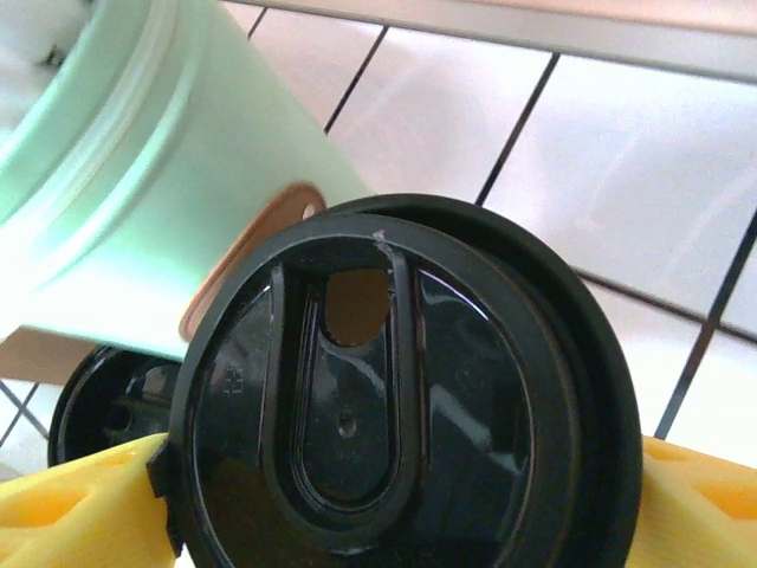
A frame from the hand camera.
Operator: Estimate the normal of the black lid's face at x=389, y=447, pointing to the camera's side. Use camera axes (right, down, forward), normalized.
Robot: x=-0.40, y=-0.21, z=-0.89
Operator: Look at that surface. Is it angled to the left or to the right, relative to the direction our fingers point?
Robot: to the left
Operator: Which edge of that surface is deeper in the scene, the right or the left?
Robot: the left edge
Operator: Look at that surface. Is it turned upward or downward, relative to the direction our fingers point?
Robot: upward
